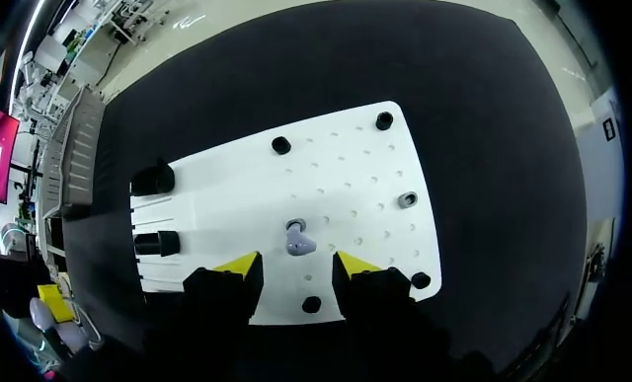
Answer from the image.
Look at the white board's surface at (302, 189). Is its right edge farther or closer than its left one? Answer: Closer.
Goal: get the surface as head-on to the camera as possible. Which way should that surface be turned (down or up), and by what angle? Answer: Turn it down by 8°.
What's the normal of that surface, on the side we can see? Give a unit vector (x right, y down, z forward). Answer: [-0.12, -0.13, -0.98]
